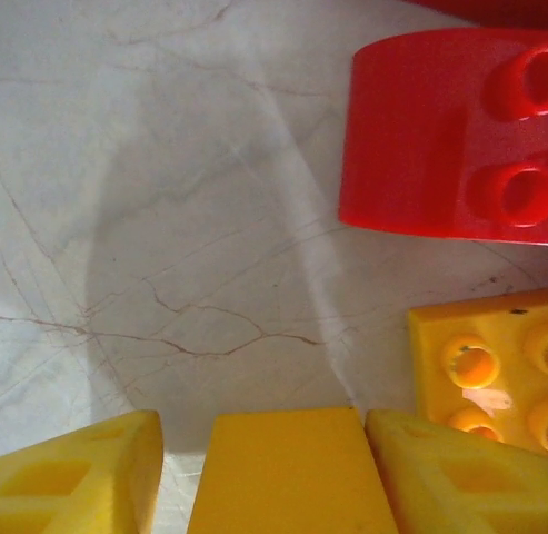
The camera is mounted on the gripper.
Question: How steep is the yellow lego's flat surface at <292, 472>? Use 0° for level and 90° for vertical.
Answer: 87°

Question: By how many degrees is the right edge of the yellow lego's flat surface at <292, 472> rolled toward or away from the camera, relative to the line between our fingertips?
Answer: 2° toward

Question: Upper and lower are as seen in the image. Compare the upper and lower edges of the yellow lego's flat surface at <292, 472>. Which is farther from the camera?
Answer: upper

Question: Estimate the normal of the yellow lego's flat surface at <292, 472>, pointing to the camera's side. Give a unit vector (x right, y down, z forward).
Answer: (-0.05, -0.99, -0.16)

